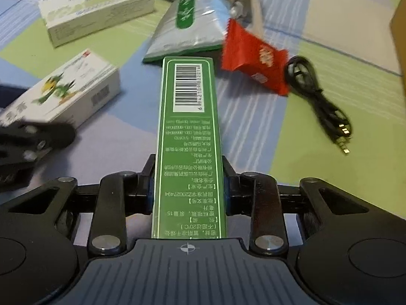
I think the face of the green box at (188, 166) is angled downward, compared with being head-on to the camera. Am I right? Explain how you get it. Normal (right, down, forward): x=0.04, y=-0.53, z=-0.85
Result: No.
